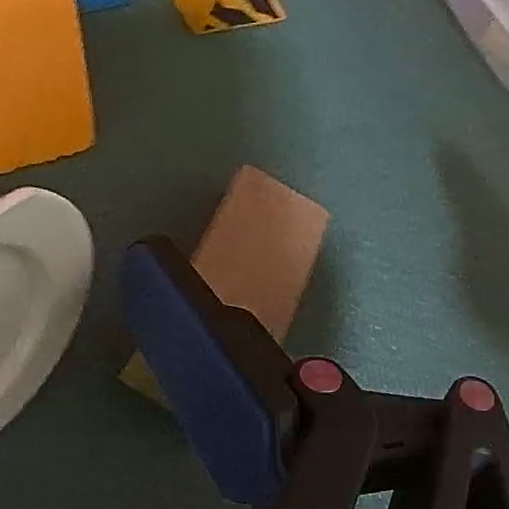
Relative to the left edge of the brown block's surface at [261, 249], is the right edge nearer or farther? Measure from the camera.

farther

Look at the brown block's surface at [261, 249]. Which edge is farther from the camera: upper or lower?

upper

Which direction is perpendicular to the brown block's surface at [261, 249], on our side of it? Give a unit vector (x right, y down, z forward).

[0.42, -0.42, -0.80]

